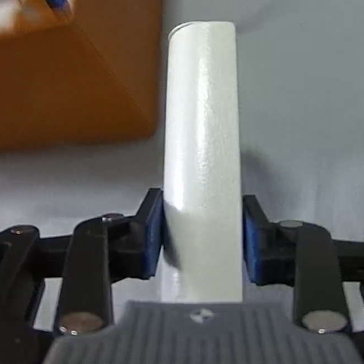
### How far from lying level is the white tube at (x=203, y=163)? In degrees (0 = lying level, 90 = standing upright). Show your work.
Ends: upper (x=205, y=22); lower (x=201, y=303)
Axis, lower to upper (right, down, forward): [0.03, -0.97, 0.24]
Up: [-0.27, -0.31, -0.91]
Result: 5 degrees

